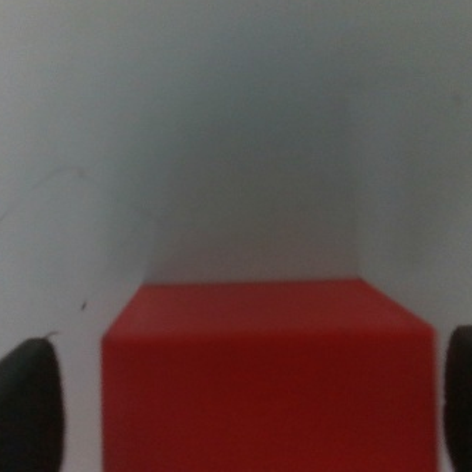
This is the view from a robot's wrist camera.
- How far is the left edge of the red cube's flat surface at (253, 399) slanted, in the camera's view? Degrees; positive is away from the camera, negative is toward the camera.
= -4
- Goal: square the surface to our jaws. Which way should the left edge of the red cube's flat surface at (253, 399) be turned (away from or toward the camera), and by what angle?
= Turn it away from the camera by 3°
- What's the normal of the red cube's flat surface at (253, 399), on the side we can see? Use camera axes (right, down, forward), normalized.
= (0.04, -0.03, -1.00)
